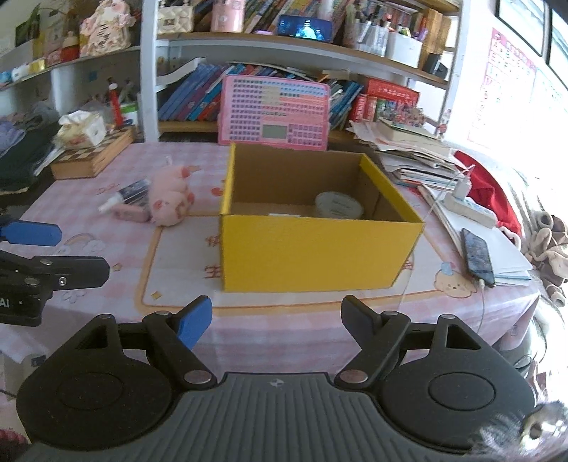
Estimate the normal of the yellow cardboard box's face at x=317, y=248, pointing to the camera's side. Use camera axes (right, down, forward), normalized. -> x=0.12, y=0.63, z=-0.77
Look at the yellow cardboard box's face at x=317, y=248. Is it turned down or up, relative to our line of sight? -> Down.
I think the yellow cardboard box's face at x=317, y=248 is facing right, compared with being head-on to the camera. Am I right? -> Yep.
